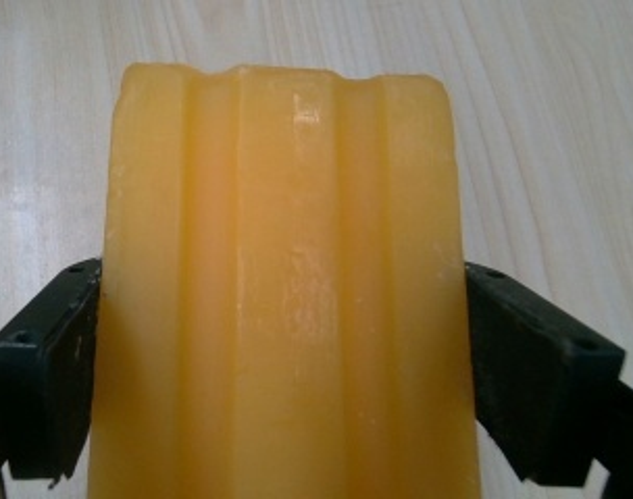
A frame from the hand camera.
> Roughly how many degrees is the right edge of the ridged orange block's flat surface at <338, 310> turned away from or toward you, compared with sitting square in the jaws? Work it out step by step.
Normal (right, down, forward): x=0.26, y=-0.18, z=-0.95
Line between the fingertips: x=0.98, y=0.01, z=0.19
Result: 4 deg away from me
